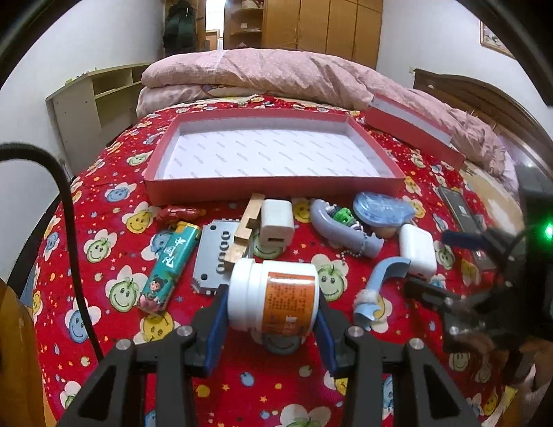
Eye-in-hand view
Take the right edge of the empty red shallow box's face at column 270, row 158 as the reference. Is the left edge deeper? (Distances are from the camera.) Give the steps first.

Normal (right, down, forward): x=0.10, y=-0.68, z=-0.73
Result: no

